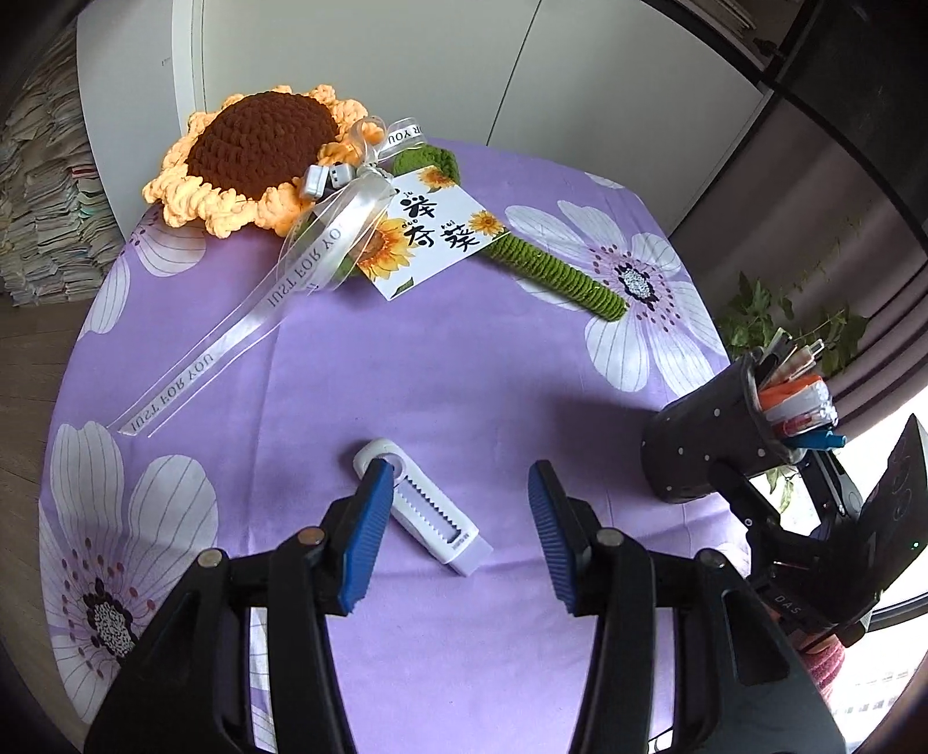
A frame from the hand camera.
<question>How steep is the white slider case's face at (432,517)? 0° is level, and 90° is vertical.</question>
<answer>6°</answer>
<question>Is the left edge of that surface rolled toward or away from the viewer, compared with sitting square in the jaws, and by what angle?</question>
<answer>Toward by 19°</answer>
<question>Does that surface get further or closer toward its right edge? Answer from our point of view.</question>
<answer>Further</answer>
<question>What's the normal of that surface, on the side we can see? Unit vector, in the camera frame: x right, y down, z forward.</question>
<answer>x=0.34, y=-0.47, z=-0.82</answer>
